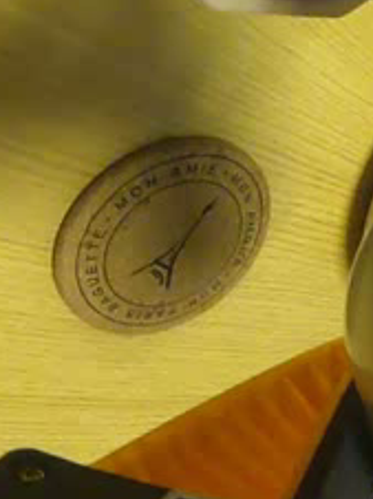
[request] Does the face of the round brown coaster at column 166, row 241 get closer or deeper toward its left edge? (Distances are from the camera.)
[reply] Closer.
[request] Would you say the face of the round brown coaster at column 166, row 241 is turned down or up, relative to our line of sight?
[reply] Down.
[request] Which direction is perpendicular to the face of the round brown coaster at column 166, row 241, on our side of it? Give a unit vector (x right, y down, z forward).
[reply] x=0.56, y=0.52, z=-0.65
